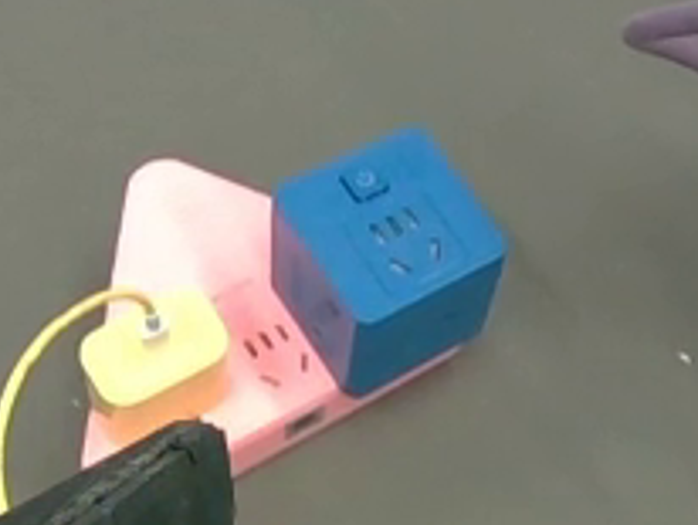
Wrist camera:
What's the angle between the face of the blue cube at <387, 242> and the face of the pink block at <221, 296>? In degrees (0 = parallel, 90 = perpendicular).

2°

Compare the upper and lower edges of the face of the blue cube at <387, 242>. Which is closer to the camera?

Lower

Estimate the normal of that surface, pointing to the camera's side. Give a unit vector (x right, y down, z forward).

(0.06, -0.48, -0.87)

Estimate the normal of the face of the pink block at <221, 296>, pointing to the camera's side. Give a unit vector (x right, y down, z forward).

(0.08, -0.49, -0.87)

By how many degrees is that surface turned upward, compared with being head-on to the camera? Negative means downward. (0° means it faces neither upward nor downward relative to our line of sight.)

28

